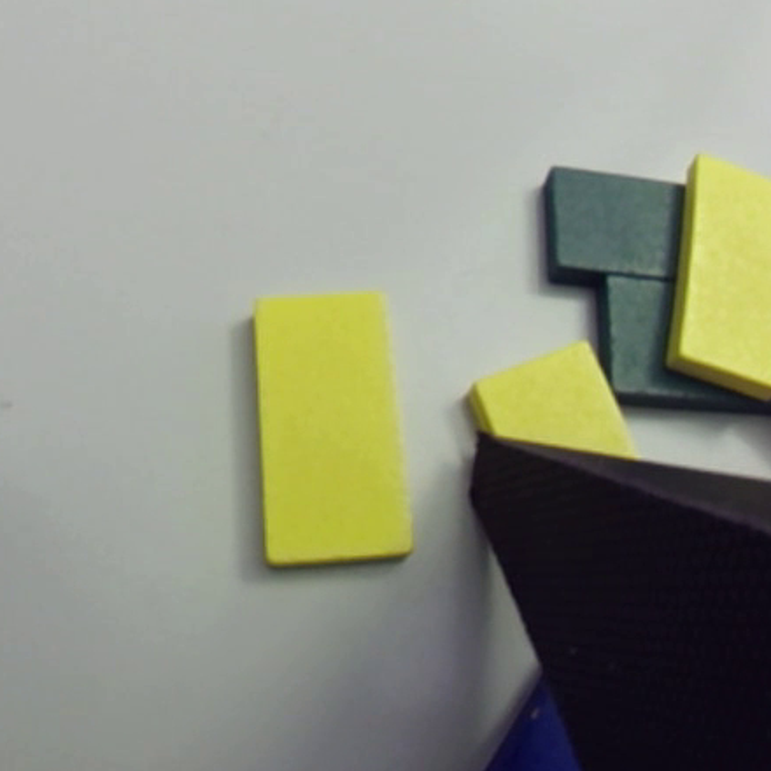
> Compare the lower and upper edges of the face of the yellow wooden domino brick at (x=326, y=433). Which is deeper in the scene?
the upper edge
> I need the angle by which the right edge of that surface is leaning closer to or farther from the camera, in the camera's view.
3 degrees farther from the camera
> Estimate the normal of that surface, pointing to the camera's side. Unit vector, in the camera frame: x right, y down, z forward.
[0.11, -0.30, -0.95]
